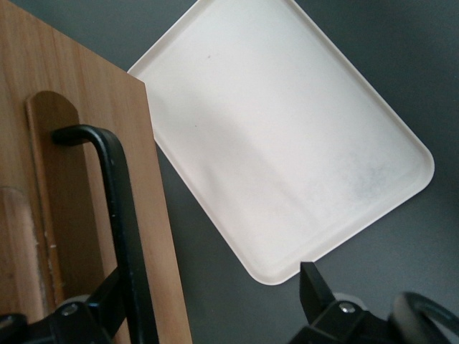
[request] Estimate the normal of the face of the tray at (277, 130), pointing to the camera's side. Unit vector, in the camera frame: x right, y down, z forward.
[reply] x=-0.27, y=0.01, z=-0.96
